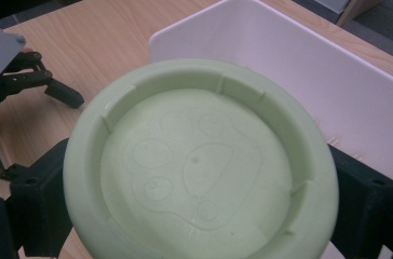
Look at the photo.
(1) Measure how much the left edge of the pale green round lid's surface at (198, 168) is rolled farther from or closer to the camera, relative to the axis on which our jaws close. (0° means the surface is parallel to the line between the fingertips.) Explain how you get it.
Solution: Normal (right, down, forward): x=0.09, y=-0.49, z=-0.87
Line between the fingertips: x=0.99, y=0.01, z=0.13
Result: 1 degree farther from the camera.
